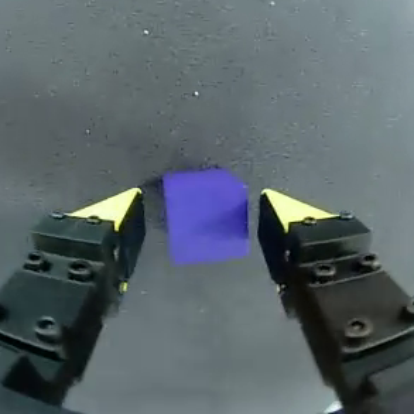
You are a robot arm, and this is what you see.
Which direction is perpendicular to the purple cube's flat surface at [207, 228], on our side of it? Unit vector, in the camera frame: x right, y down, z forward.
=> [0.18, 0.31, -0.93]
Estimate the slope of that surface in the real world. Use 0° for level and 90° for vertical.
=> 1 deg
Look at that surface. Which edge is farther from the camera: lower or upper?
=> lower
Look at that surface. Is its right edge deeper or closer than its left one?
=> deeper
